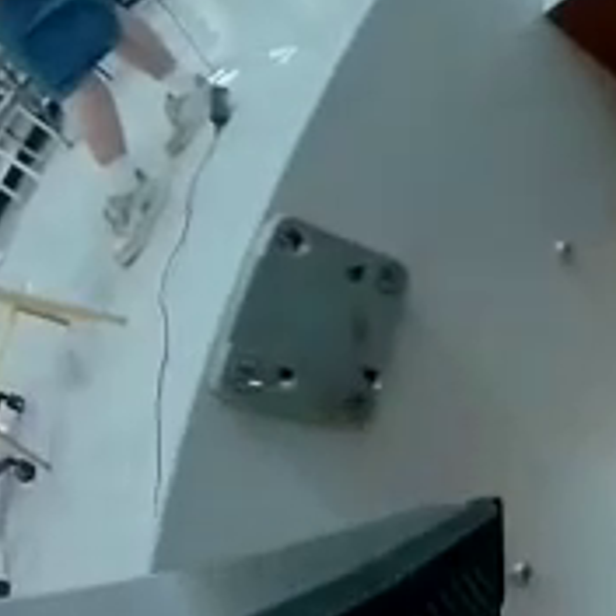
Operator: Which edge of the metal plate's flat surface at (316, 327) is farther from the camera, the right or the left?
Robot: right
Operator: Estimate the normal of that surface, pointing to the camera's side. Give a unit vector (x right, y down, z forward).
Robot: x=0.32, y=-0.11, z=-0.94
